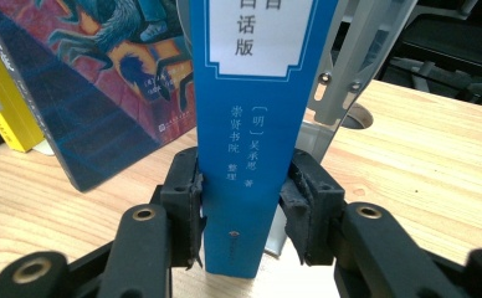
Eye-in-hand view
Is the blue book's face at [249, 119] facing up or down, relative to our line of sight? Down
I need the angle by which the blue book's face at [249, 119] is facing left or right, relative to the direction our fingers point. 5° left
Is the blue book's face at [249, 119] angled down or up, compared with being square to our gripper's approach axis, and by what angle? 21° down
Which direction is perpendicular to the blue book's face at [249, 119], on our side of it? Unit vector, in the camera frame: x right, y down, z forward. x=-0.02, y=0.63, z=-0.78
